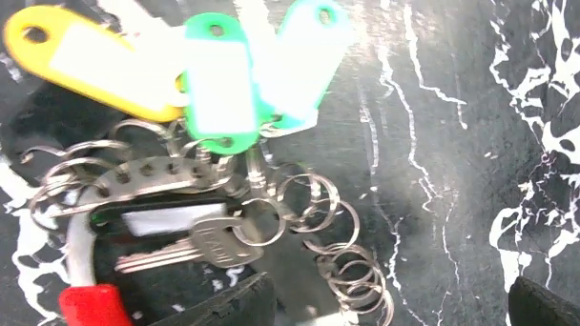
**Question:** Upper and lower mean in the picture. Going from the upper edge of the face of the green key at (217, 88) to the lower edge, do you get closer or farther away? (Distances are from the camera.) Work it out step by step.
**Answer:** Normal (right, down, forward): [0.29, -0.33, -0.90]
Result: closer

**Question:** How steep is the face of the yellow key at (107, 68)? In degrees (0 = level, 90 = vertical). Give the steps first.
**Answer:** Normal (right, down, forward): [0.30, -0.12, -0.95]
Up: [0.07, 0.15, -0.99]
Result: 20°

